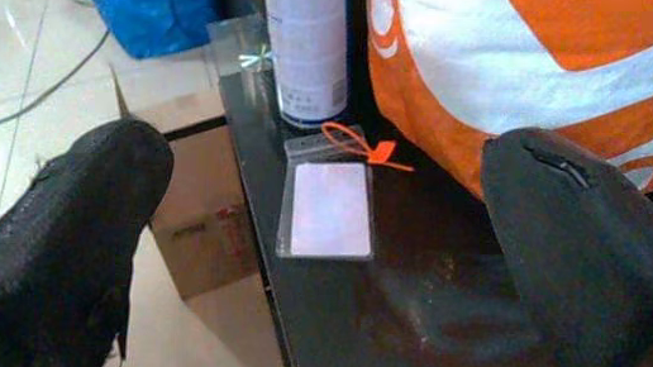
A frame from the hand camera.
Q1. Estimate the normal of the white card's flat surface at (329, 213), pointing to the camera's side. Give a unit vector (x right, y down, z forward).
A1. x=-0.02, y=-0.64, z=-0.77

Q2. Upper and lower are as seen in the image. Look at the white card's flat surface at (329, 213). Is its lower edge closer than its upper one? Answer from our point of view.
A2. yes

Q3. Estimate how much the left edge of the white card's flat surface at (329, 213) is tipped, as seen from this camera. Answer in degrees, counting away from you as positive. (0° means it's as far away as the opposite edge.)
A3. 1

